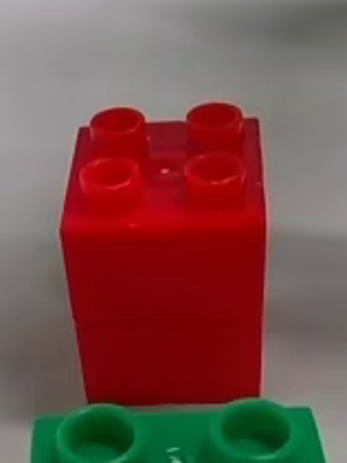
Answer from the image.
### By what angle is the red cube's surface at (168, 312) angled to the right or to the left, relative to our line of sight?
3 degrees to the left

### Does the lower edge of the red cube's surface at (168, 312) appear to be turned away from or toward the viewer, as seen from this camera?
away from the viewer

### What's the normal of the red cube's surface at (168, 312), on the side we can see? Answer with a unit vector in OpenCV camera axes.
(-0.04, 0.50, -0.86)

